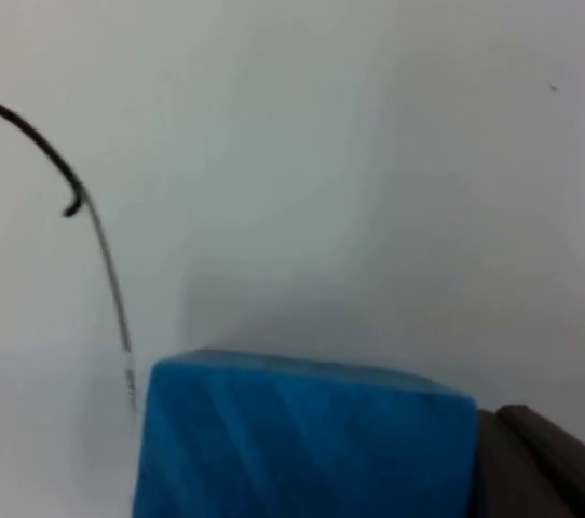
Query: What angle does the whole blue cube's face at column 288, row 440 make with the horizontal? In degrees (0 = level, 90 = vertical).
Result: 5 degrees
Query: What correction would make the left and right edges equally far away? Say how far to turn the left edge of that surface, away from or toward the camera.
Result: Turn it 1 degree toward the camera
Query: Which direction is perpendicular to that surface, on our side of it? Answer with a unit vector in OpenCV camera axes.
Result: [-0.01, -0.18, -0.98]
